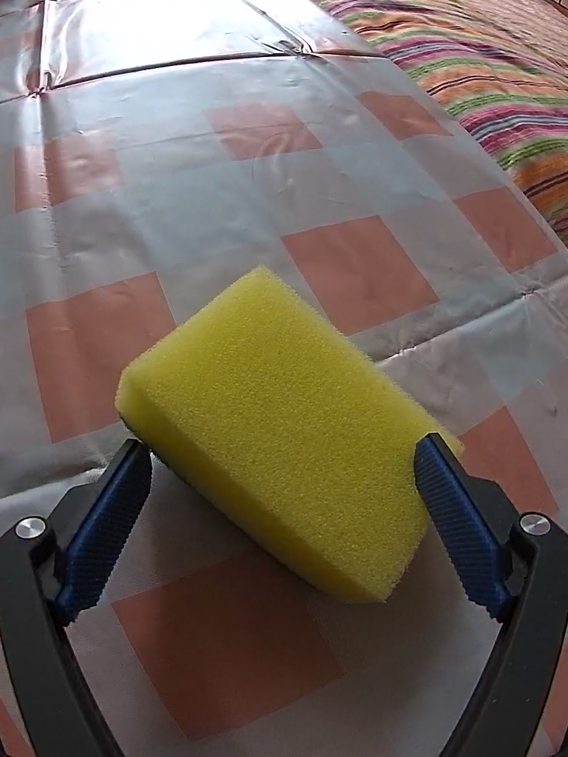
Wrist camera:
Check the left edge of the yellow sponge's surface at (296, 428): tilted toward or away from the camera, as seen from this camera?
toward the camera
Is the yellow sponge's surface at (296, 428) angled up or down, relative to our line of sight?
up
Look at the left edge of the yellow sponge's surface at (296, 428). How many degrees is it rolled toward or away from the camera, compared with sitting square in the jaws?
toward the camera by 16 degrees
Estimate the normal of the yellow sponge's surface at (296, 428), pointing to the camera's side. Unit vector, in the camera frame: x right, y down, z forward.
[0.30, -0.34, -0.89]
